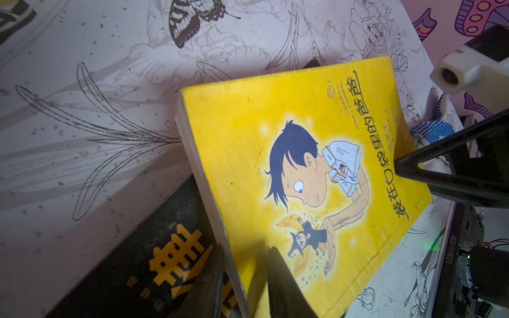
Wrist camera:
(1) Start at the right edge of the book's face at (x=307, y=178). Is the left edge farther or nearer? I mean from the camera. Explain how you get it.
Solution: Normal (right, down, forward): [0.52, -0.10, -0.85]
Result: Nearer
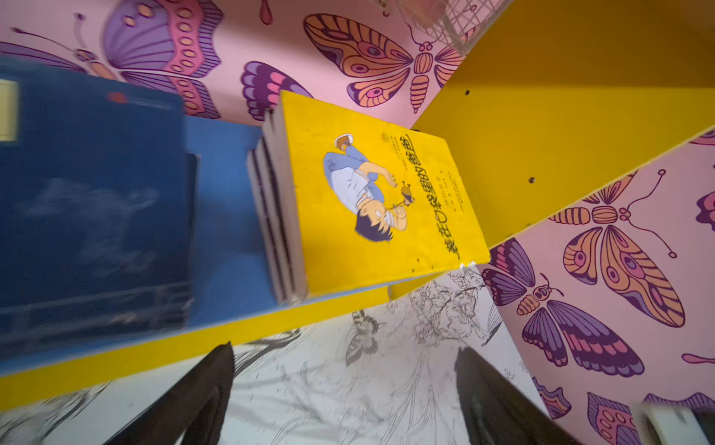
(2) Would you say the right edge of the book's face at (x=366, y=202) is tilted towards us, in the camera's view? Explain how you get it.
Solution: Normal (right, down, forward): [0.55, -0.35, -0.76]
Result: No
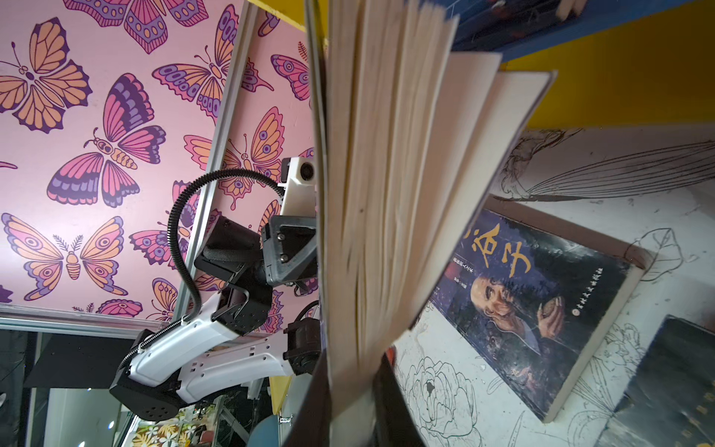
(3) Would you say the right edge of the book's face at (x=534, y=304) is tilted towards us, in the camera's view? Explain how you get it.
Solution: Normal (right, down, forward): [-0.90, -0.20, -0.40]
Result: Yes
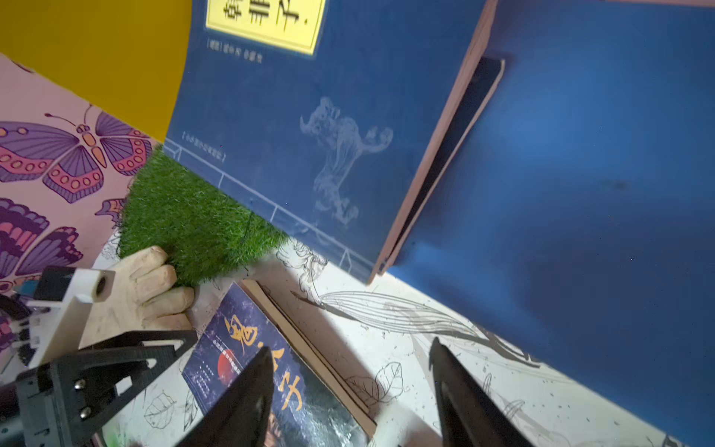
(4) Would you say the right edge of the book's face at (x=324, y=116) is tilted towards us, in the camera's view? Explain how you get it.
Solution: Normal (right, down, forward): [-0.39, -0.02, -0.92]
Result: Yes
